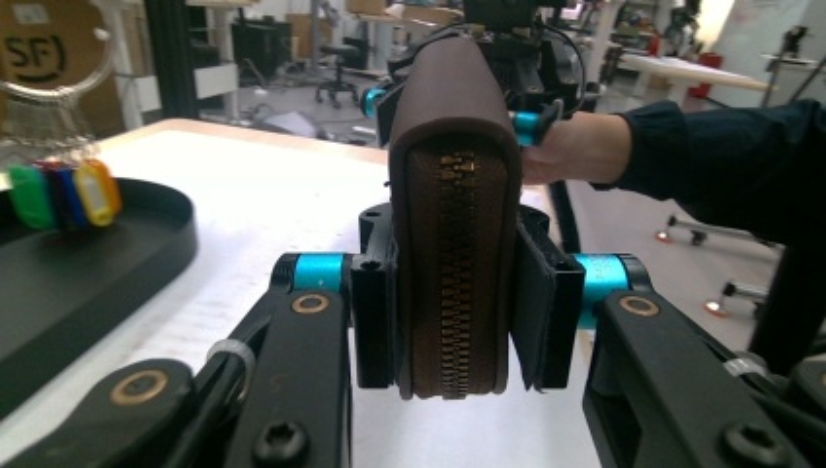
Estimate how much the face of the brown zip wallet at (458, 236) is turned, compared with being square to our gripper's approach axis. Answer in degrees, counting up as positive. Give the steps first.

Normal (right, down, forward): [0.00, 0.34, -0.94]
Fingers: [0.00, -0.30, 0.95]
Result: -2

